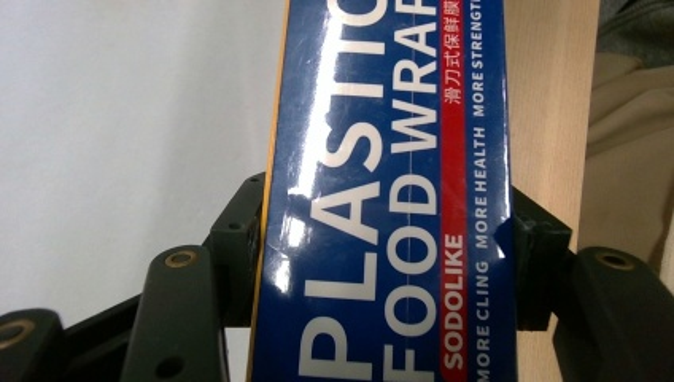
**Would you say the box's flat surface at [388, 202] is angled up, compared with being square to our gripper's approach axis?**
Yes.

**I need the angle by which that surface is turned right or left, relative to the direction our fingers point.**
4 degrees left.

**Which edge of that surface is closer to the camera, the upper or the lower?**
Lower.

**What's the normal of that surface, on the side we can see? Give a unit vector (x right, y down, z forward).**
(-0.06, -0.20, -0.98)

